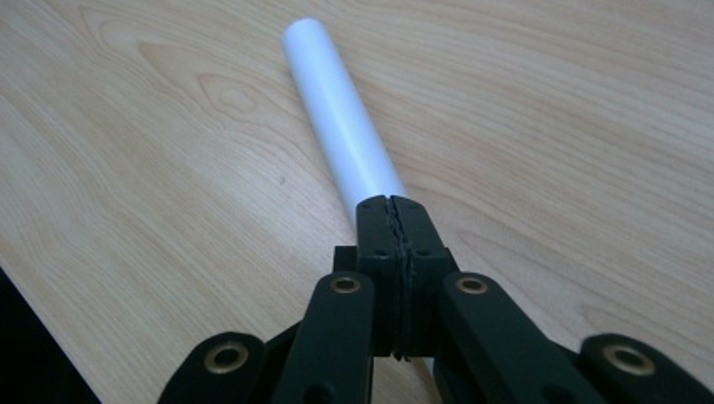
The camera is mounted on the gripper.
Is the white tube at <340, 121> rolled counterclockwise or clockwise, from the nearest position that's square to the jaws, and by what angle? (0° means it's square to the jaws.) counterclockwise by 27 degrees
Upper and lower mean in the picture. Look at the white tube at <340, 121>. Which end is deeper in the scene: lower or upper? upper
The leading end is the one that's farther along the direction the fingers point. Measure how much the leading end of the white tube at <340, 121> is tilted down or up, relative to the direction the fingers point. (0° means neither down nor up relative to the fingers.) up by 46 degrees
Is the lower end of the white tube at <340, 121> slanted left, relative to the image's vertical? no
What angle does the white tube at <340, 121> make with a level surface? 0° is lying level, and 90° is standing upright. 2 degrees
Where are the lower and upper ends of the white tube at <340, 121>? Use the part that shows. <380, 211> and <296, 21>
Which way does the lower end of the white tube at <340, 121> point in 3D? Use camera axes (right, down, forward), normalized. [0.35, 0.84, -0.42]
